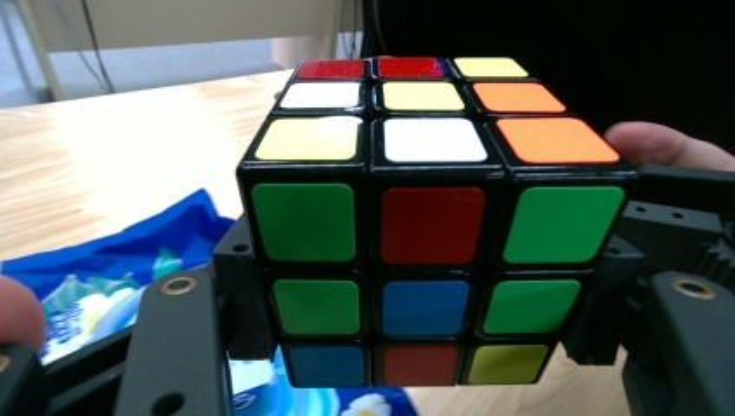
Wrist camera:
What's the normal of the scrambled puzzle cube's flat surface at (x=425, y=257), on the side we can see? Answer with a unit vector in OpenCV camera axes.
x=-0.05, y=0.53, z=-0.85

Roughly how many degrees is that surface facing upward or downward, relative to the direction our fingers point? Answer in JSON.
{"direction": "down", "degrees": 15}

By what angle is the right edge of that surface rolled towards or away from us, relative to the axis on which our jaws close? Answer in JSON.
{"direction": "towards", "degrees": 3}

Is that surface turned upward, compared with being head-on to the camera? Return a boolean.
false

